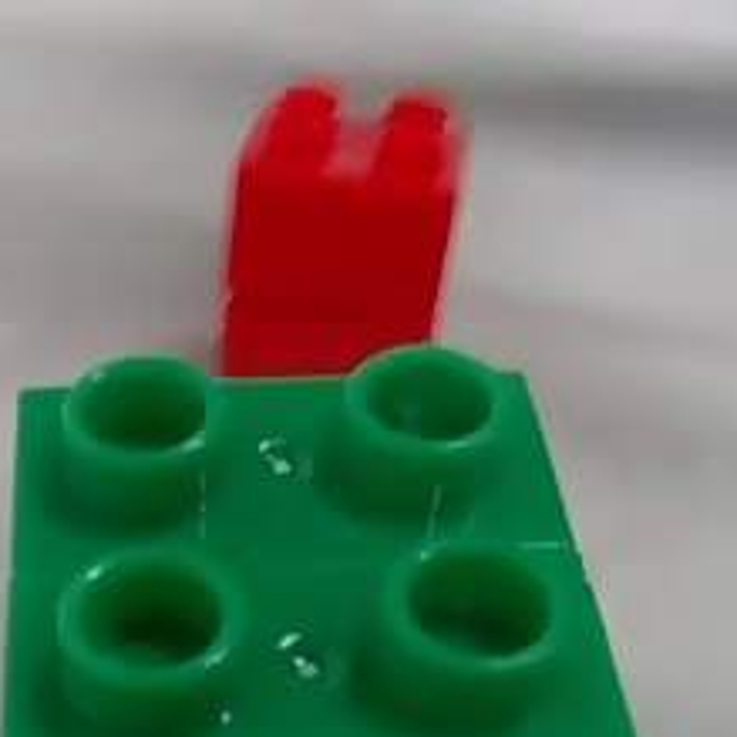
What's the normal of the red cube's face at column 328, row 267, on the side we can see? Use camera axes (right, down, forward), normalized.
x=-0.02, y=0.36, z=-0.93

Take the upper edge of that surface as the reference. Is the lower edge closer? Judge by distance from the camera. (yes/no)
no

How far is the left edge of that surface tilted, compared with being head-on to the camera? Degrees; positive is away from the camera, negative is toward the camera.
3

